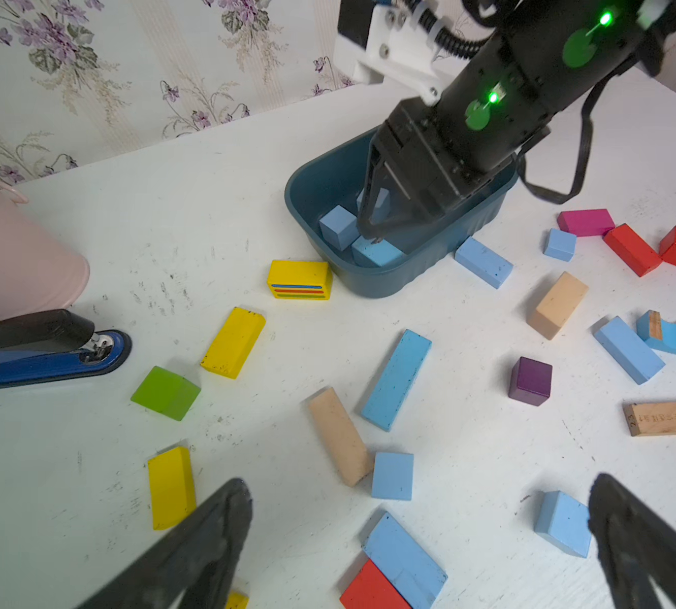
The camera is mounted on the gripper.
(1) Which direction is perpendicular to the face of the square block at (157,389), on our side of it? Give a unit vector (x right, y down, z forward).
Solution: (-0.15, -0.50, -0.85)
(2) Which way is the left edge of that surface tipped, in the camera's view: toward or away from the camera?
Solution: away
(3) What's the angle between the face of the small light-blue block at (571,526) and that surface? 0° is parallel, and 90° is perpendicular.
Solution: 2°
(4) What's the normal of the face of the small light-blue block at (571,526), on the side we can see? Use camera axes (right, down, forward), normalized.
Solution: (-0.19, -0.49, -0.85)
